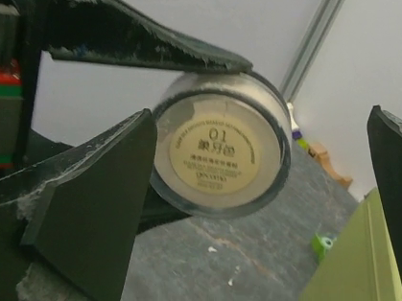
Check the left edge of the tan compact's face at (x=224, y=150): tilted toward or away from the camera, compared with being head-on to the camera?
Away
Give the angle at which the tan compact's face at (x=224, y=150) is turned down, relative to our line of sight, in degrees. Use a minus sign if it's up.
27
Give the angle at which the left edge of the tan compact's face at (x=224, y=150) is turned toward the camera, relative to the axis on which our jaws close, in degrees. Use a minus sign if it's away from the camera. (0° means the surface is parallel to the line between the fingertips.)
-2
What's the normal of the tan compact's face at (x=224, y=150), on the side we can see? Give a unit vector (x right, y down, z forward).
x=-0.19, y=0.44, z=-0.88
